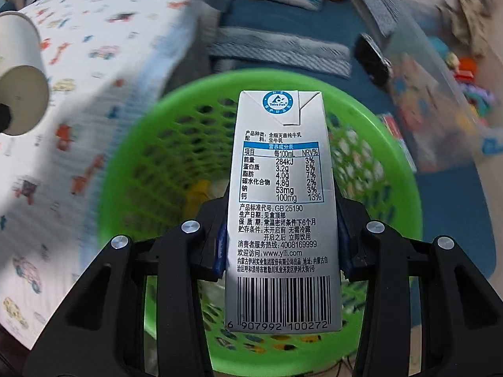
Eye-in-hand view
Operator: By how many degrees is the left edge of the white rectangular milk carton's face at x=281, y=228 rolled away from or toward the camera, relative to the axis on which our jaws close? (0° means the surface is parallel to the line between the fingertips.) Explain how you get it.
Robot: Normal (right, down, forward): [-0.06, -0.33, -0.94]
Line between the fingertips: [0.99, 0.02, -0.12]
Result: 3 degrees toward
